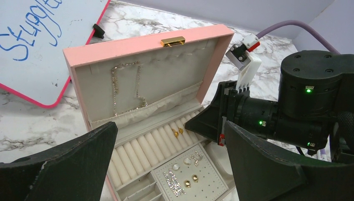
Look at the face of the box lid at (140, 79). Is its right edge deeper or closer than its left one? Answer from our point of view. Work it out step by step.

Normal (right, down, forward): x=0.55, y=0.70, z=-0.45
Result: deeper

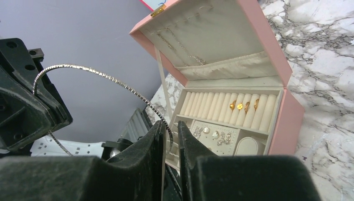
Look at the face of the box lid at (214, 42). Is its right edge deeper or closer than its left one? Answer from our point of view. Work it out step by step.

Normal (right, down, forward): x=-0.51, y=0.80, z=-0.31
Result: closer

